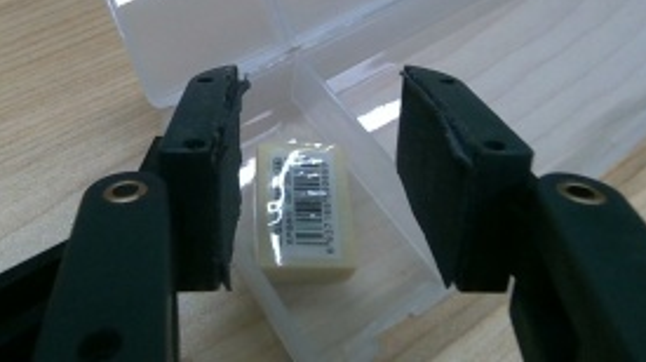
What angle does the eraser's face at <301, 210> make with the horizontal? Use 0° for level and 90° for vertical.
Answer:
2°
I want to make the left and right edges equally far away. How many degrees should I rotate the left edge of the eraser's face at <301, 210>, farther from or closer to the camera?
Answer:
turn it 6° farther from the camera
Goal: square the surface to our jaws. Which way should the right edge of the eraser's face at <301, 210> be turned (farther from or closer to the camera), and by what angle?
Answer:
turn it 3° closer to the camera
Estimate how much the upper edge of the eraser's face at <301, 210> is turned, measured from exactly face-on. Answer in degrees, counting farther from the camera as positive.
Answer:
21
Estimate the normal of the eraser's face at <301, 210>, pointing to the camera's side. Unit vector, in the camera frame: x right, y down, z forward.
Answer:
x=0.14, y=-0.40, z=-0.91
